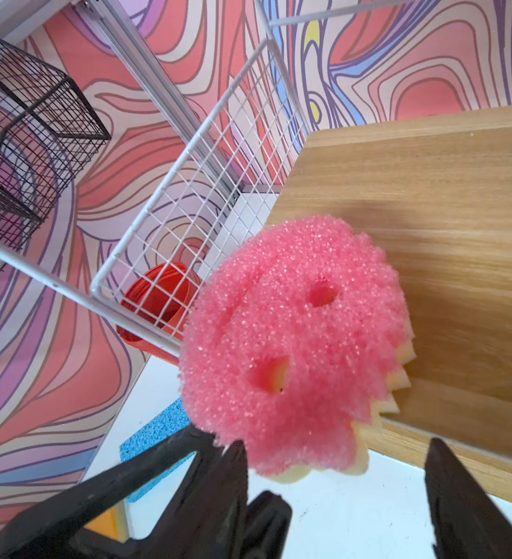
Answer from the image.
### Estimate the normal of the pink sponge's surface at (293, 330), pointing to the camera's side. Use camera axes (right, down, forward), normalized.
x=-0.51, y=-0.46, z=-0.73

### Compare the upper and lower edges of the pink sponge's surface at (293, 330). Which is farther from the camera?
Upper

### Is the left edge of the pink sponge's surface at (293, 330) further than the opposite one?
Yes

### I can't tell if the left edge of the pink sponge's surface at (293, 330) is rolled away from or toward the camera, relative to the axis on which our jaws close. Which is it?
Away

